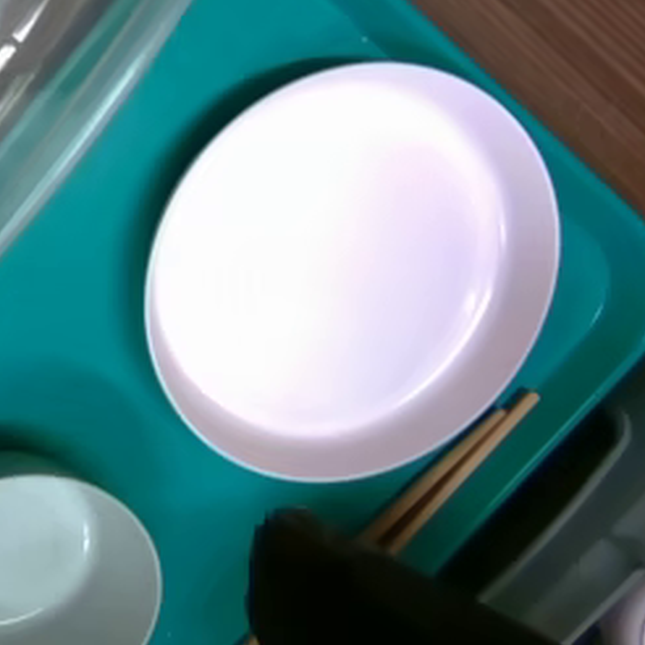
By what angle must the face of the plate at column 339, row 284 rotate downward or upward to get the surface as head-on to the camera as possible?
turn it 18 deg upward
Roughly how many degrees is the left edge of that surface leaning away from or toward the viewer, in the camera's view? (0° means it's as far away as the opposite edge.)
34 deg toward the viewer
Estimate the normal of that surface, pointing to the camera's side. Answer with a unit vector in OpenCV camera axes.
[0.52, 0.30, -0.80]
